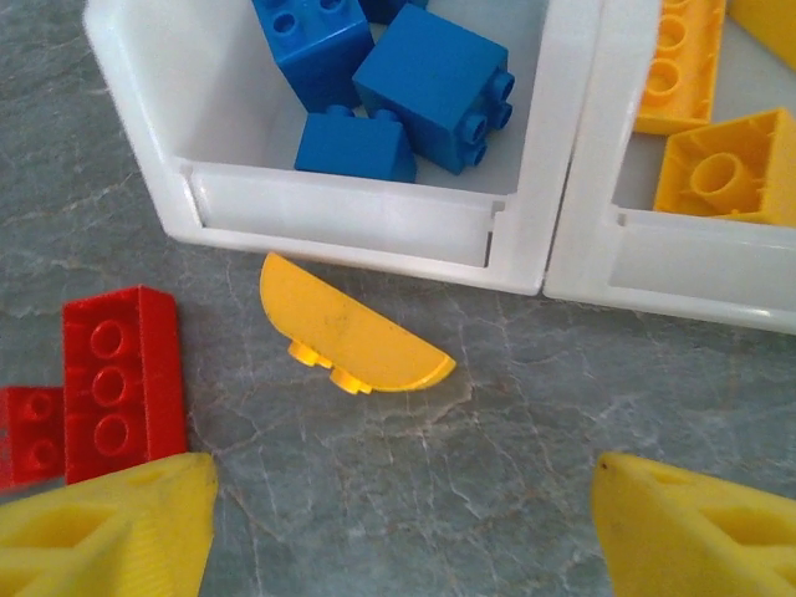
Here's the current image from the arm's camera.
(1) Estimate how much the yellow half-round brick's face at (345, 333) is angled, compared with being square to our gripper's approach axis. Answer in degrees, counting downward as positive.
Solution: -37
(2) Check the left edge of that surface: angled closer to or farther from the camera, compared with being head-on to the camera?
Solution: farther
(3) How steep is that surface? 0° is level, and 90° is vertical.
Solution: 0 degrees
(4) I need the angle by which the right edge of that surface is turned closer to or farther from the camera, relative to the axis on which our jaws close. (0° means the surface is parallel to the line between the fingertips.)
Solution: closer by 10 degrees
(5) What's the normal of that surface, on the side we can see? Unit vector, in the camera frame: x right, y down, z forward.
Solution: x=-0.18, y=-0.18, z=-0.97
